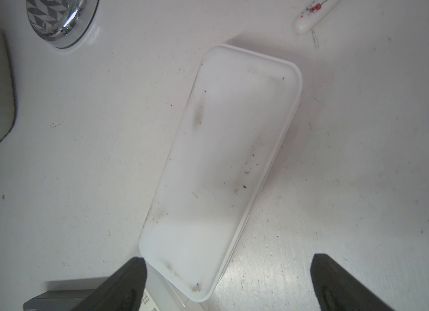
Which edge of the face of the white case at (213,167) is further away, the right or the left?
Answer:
The left edge
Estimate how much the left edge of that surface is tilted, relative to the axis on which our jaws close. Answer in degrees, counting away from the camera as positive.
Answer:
20
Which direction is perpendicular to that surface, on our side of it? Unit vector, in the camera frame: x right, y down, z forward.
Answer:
[-0.32, -0.04, -0.95]
